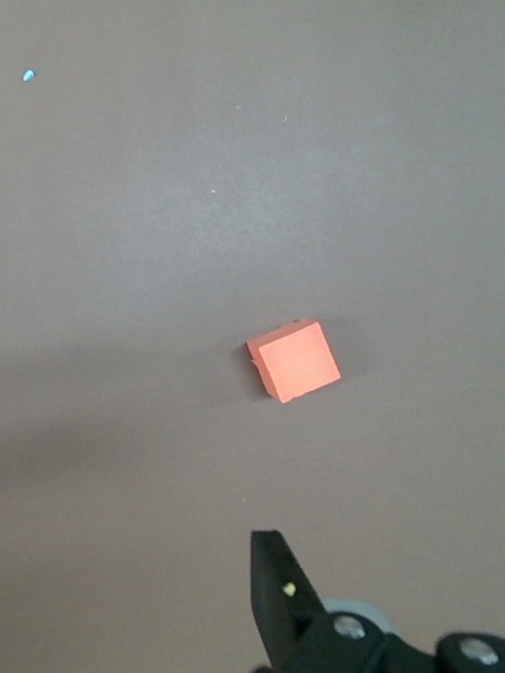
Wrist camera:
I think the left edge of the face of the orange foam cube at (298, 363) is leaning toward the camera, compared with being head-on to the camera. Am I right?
yes
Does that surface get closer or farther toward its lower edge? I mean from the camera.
farther
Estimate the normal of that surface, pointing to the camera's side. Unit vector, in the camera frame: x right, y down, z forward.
x=0.18, y=0.10, z=-0.98
